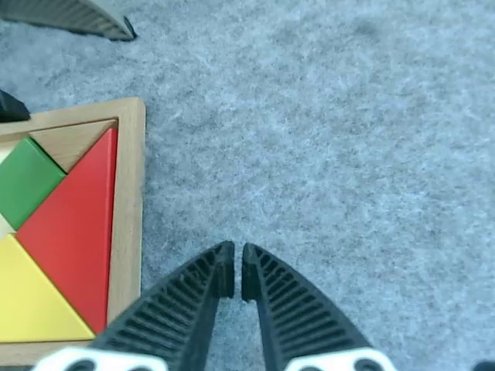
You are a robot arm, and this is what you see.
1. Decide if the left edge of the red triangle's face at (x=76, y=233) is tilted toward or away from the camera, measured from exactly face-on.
away
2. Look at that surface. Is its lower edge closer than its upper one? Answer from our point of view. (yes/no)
yes
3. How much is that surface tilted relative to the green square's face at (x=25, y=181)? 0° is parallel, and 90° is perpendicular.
0 degrees
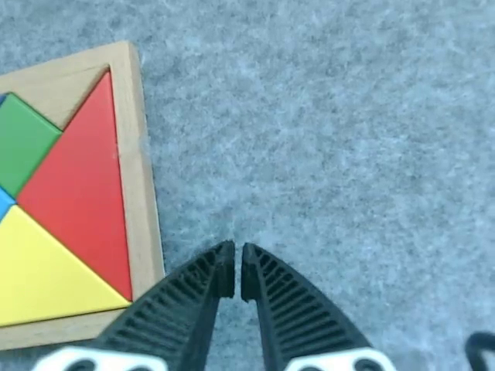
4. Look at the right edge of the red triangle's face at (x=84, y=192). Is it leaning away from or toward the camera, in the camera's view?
toward
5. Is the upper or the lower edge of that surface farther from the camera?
the upper edge
